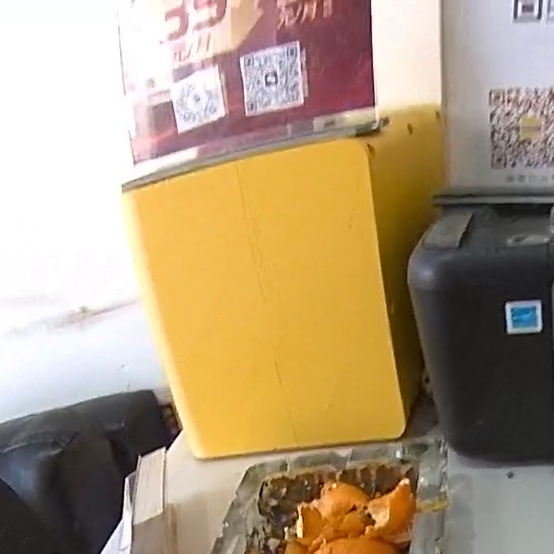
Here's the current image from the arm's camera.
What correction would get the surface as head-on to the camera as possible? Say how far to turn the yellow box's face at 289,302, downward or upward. Turn it 23 degrees up
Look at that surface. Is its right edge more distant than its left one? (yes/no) No
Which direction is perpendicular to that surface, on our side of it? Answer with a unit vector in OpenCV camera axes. x=-0.36, y=0.33, z=-0.87
